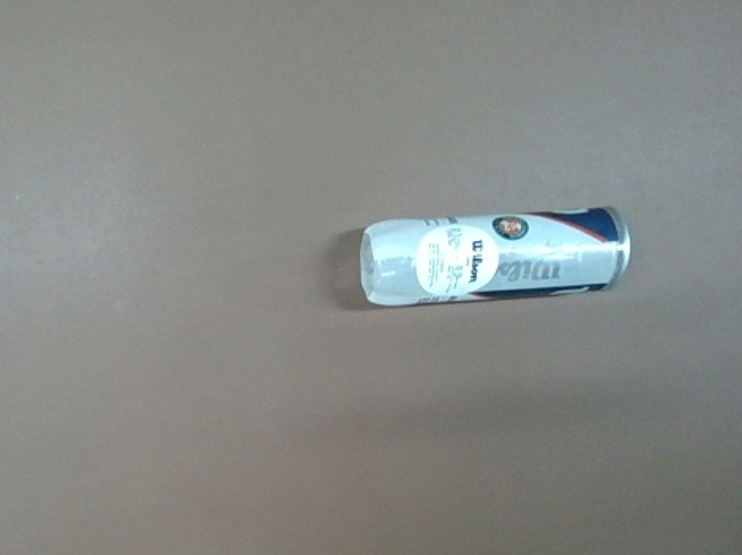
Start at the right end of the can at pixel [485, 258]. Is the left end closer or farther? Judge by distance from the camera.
closer
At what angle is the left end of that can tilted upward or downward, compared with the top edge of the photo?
4 degrees down
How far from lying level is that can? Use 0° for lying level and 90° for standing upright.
5 degrees
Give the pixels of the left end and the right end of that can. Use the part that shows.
[361, 266] and [628, 249]
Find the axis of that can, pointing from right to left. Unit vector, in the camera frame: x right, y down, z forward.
[-0.95, 0.05, -0.30]
